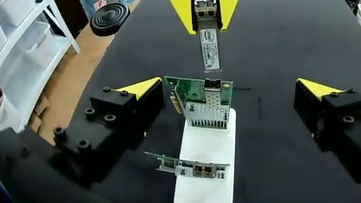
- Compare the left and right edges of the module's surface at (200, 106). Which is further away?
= The left edge.
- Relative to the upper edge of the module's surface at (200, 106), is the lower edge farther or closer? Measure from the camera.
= Farther.
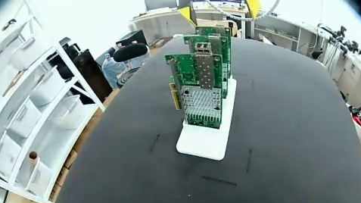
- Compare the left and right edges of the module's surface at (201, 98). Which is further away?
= The left edge.
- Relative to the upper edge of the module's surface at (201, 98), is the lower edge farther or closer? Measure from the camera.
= Farther.
